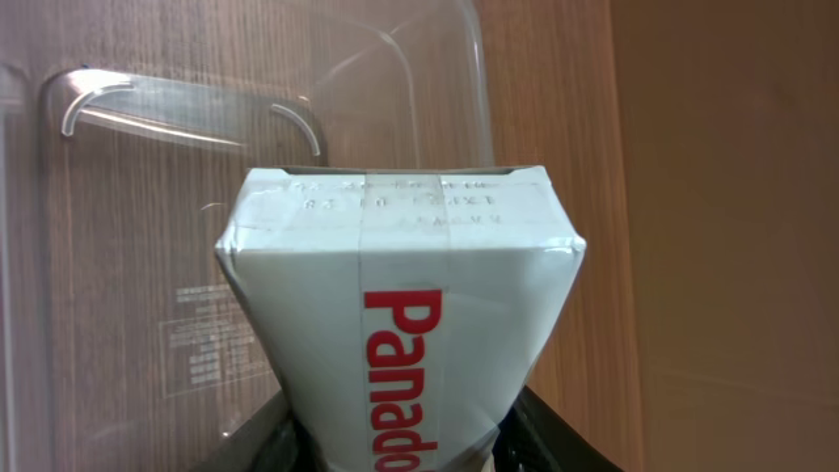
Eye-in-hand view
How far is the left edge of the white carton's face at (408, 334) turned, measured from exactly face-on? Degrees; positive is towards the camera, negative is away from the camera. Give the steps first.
Normal (right, down, forward): [0.08, 0.46, -0.89]
Result: 5
